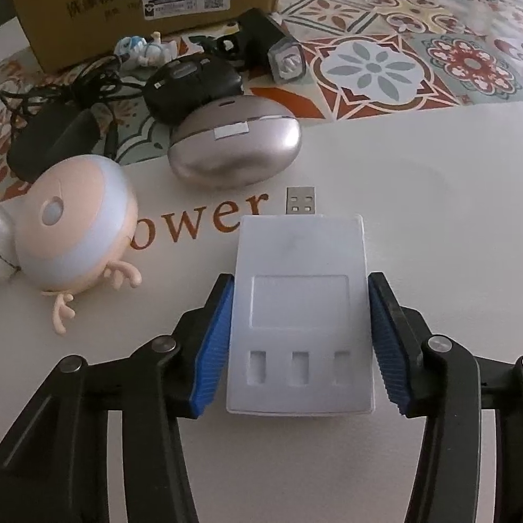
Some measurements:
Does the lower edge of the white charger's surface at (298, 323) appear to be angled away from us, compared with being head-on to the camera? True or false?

False.

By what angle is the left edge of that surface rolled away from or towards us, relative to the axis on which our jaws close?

Away from us by 2 deg.

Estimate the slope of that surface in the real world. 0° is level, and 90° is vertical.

2 deg.

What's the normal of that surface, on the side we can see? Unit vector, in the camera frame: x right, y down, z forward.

[-0.13, -0.38, -0.92]

